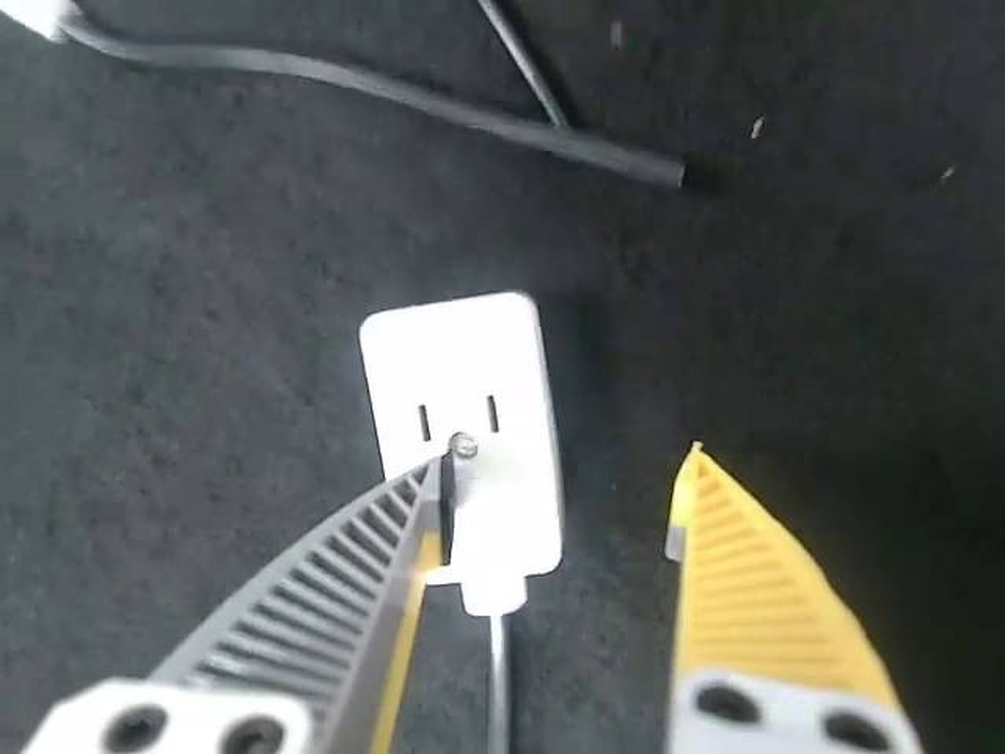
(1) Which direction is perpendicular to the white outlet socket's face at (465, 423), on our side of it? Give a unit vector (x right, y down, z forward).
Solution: [-0.10, 0.08, -0.99]
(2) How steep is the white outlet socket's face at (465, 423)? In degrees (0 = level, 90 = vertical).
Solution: 2°
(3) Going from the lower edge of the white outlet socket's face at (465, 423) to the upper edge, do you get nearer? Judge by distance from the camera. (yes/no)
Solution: yes
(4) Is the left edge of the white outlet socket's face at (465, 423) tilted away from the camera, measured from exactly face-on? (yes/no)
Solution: yes
